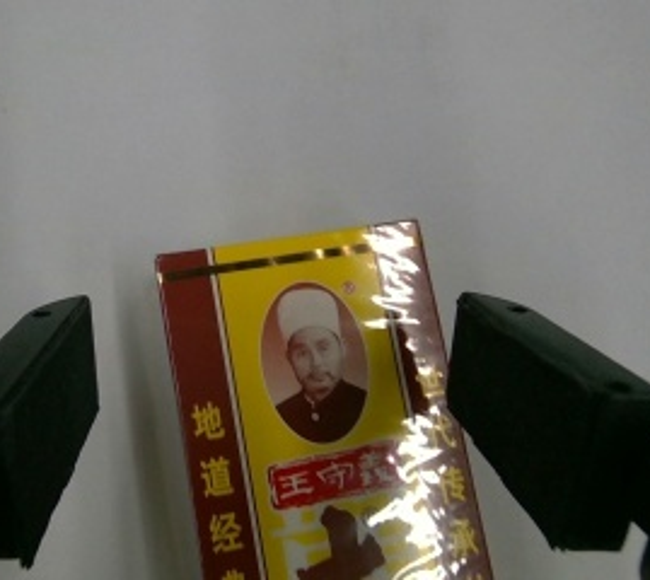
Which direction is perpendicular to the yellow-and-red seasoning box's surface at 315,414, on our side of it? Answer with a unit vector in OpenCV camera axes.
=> x=0.27, y=-0.11, z=-0.96
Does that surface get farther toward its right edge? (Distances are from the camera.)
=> Yes.
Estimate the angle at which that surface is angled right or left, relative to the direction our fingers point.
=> 6° right.
